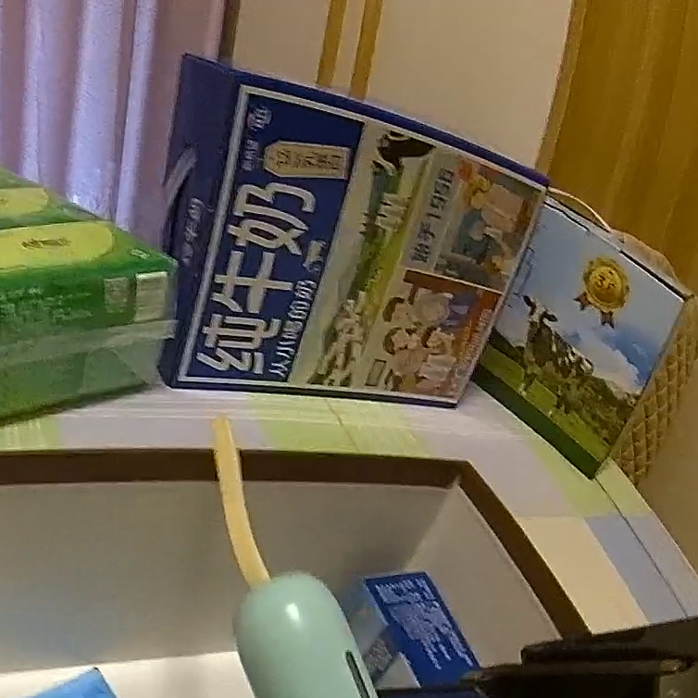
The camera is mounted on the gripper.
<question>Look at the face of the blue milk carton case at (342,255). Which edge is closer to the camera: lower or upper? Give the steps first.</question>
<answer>Normal (right, down, forward): [0.47, 0.53, -0.71]
Result: The upper edge.</answer>
